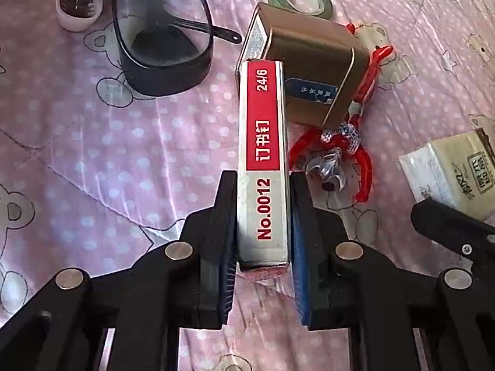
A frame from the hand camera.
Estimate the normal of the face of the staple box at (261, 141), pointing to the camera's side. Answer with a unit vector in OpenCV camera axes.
x=-0.03, y=-0.32, z=-0.95

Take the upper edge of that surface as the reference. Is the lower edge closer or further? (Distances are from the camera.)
Closer

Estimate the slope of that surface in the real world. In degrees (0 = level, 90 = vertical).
21 deg

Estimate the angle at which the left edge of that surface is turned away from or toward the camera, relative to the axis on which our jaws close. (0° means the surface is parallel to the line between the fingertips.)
0 deg

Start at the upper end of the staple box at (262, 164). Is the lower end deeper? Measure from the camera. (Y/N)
N

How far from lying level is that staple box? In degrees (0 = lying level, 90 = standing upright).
0 deg

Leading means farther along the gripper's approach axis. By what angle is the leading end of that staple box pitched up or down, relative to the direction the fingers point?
Up by 42 deg

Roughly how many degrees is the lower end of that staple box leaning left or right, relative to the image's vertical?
0 deg

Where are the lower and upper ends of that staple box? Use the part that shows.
(263, 269) and (261, 58)

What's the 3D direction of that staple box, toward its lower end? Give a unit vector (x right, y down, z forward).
x=-0.01, y=0.95, z=-0.30

